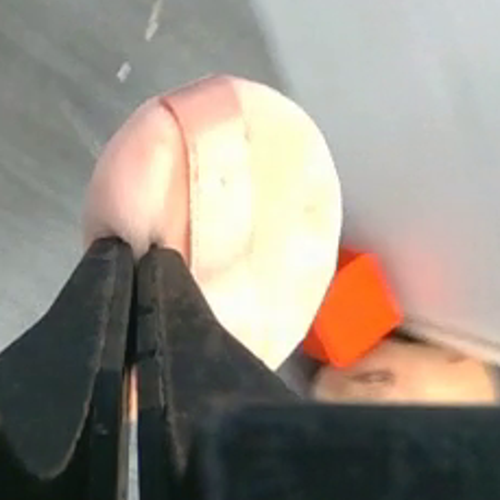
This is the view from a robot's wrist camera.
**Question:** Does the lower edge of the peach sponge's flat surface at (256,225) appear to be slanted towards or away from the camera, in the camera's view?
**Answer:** away from the camera

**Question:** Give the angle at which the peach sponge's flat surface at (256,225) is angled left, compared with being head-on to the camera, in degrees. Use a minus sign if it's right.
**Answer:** -37

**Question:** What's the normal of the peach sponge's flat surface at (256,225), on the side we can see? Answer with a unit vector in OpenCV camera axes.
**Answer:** [0.59, 0.15, -0.79]

